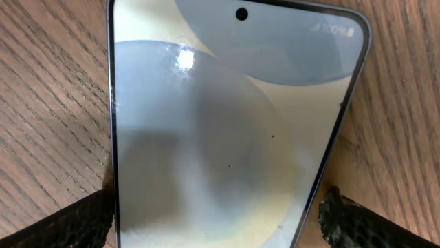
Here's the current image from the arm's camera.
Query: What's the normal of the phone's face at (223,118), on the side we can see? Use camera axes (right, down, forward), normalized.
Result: x=-0.02, y=0.36, z=-0.93
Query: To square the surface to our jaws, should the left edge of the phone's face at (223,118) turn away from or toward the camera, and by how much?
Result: Turn it toward the camera by 1 degree.
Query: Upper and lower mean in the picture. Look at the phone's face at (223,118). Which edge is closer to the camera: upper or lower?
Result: Upper.
